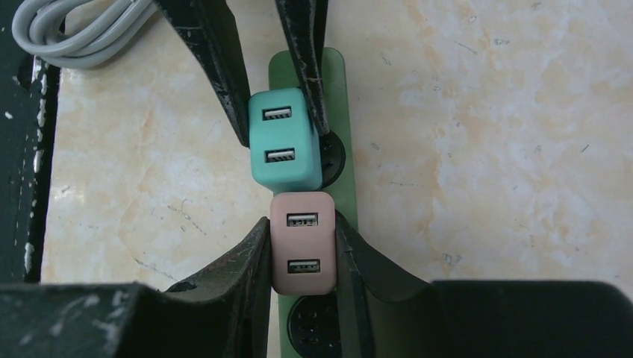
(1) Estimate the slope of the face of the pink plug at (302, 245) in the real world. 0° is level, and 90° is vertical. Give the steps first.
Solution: Normal (right, down, forward): [0.02, -0.15, -0.99]
Up: [-0.02, -0.13, -0.99]
Result: 2 degrees
